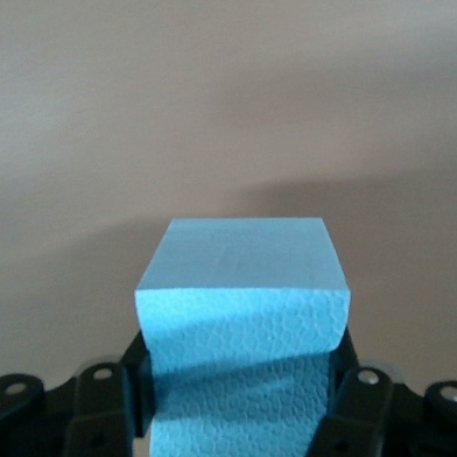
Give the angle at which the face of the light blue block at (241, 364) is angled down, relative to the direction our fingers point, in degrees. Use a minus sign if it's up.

8

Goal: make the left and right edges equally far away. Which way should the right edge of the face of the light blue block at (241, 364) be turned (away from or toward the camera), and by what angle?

Turn it 3 degrees away from the camera

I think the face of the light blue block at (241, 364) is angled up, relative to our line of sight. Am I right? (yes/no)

No

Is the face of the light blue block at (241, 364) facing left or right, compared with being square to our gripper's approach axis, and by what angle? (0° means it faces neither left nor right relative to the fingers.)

1 degree right

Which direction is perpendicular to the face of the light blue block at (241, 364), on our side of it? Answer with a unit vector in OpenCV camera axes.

x=-0.08, y=0.32, z=-0.94

